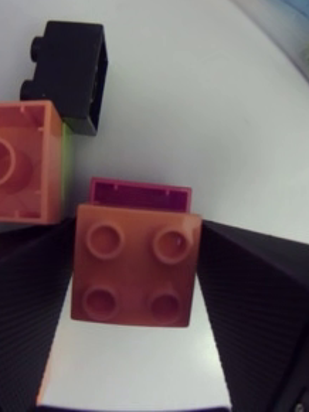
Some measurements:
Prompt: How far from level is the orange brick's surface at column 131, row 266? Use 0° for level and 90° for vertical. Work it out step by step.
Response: Normal (right, down, forward): x=0.00, y=0.17, z=-0.98
Up: x=0.09, y=0.05, z=-0.99
Result: 9 deg

